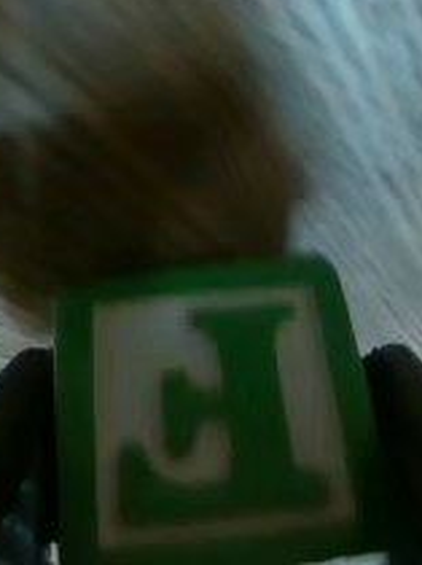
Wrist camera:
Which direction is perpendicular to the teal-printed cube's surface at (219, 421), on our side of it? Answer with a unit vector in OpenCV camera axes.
x=0.03, y=-0.26, z=-0.97
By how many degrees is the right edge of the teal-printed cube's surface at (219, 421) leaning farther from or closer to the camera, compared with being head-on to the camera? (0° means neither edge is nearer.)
2 degrees farther from the camera.
